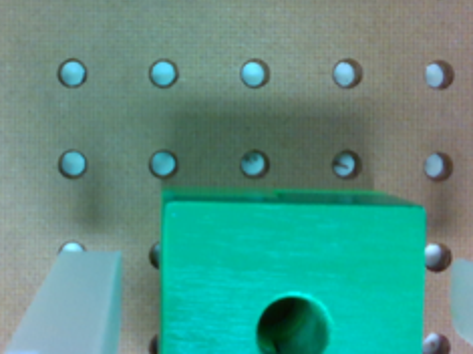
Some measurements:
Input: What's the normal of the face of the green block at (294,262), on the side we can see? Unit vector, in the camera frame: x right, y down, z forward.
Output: (0.14, 0.12, -0.98)
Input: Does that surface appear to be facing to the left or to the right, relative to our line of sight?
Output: to the right
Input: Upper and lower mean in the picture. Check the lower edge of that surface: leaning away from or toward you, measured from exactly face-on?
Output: away from me
